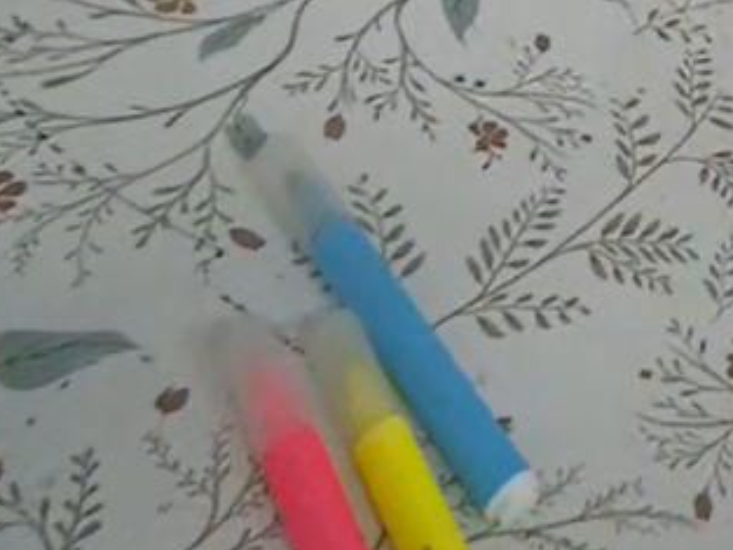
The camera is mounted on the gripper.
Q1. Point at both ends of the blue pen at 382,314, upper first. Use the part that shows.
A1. 241,111 and 522,513

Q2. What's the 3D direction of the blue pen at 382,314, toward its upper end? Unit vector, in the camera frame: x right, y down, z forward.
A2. (-0.49, -0.68, 0.54)

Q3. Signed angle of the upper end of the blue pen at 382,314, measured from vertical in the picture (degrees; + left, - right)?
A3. 35

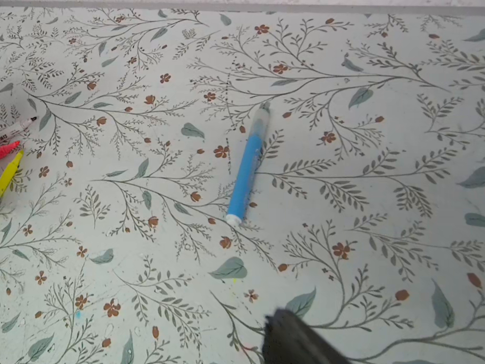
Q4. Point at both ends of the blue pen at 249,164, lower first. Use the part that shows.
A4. 232,226 and 266,102

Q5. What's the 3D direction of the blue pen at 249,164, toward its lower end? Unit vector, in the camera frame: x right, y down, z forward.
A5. (-0.26, 0.85, -0.46)

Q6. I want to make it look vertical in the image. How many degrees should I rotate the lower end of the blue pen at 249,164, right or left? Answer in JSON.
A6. {"turn": "right", "degrees": 16}

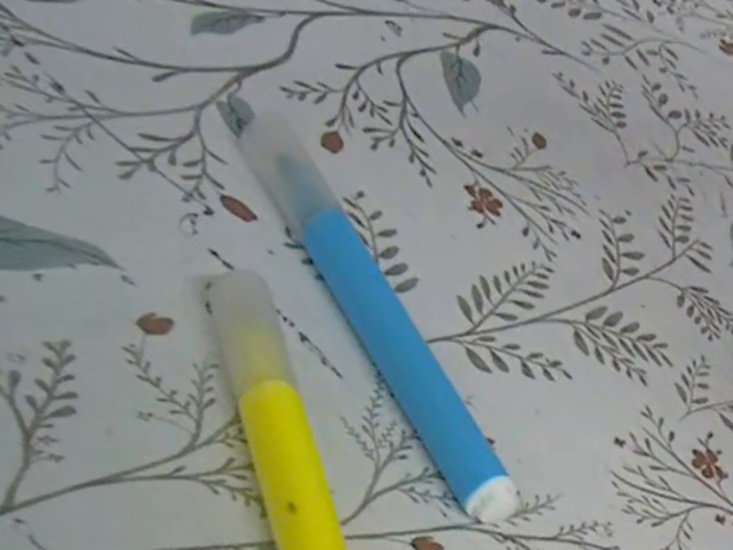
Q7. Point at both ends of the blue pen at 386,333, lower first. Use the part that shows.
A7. 503,519 and 248,111

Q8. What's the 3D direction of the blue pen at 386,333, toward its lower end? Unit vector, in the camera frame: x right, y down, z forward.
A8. (0.40, 0.68, -0.61)

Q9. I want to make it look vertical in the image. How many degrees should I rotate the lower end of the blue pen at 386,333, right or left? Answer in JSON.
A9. {"turn": "left", "degrees": 32}

